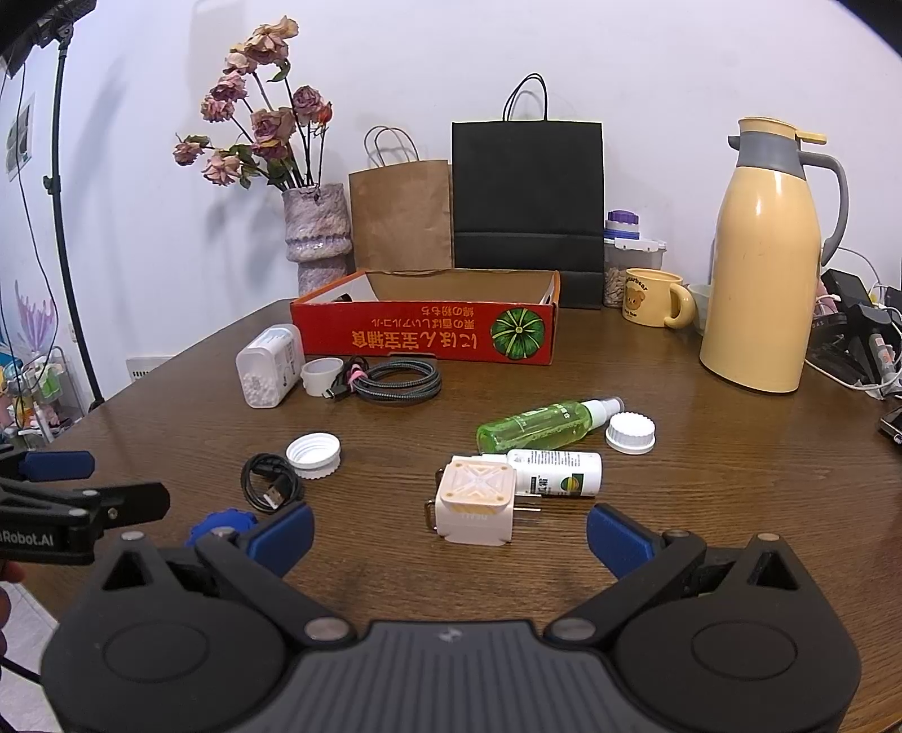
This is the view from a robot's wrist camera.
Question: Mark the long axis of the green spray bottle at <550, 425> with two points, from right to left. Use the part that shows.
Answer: <623, 405> and <476, 445>

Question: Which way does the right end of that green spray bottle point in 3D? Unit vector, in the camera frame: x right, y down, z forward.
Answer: (0.91, -0.16, 0.38)

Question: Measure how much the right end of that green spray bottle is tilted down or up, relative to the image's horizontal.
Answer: 15 degrees up

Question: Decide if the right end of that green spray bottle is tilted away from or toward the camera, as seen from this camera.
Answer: away

